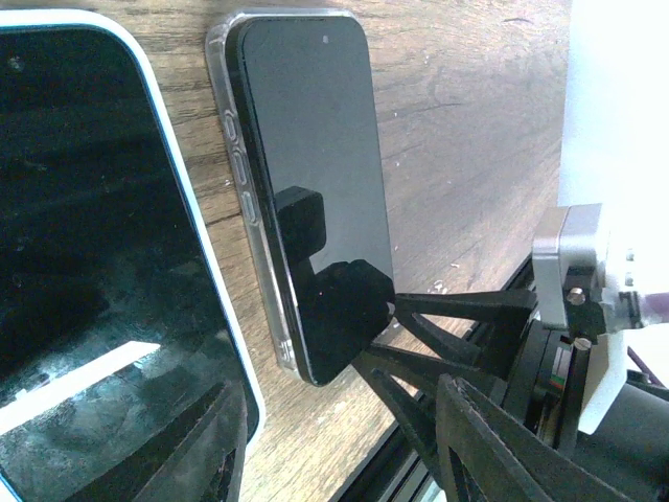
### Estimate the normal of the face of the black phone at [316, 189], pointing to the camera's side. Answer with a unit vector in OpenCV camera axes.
x=0.76, y=0.13, z=-0.64

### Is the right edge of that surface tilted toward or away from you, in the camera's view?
away

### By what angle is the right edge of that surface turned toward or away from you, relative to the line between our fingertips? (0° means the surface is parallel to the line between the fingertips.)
50° away

